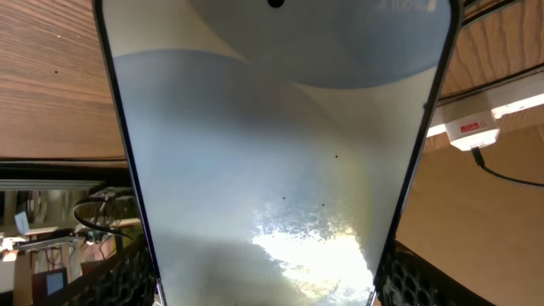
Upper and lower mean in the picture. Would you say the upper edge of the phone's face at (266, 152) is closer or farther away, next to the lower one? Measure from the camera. closer
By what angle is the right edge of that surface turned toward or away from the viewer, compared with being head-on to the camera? toward by 2 degrees
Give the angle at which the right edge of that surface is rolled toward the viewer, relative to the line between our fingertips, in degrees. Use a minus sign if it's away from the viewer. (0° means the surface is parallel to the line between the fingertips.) 1
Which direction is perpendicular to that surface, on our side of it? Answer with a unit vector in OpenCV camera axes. (-0.02, 0.43, -0.90)
